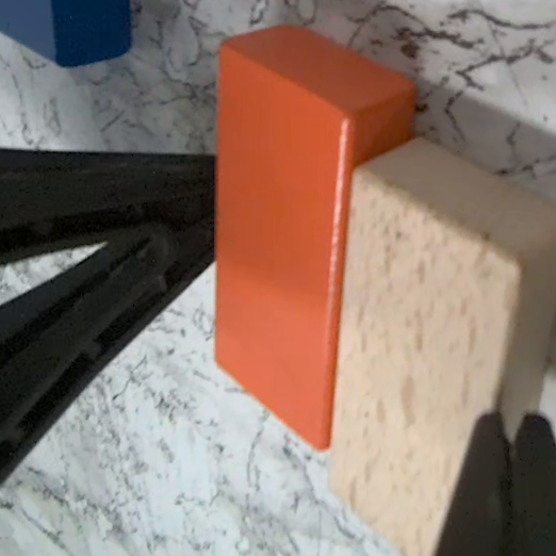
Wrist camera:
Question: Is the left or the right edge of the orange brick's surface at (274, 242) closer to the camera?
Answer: Right

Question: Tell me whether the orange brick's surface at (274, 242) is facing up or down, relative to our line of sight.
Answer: Down

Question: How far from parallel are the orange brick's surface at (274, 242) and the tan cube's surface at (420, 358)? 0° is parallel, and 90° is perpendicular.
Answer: 2°

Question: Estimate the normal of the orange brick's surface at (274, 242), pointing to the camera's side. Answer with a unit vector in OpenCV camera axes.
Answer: (-0.78, 0.38, -0.50)

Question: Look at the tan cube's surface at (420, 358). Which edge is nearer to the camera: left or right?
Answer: Right

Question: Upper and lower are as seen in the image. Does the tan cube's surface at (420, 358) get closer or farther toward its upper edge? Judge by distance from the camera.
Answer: Closer

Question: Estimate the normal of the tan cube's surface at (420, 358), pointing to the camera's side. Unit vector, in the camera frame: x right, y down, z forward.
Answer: (-0.76, 0.38, -0.53)

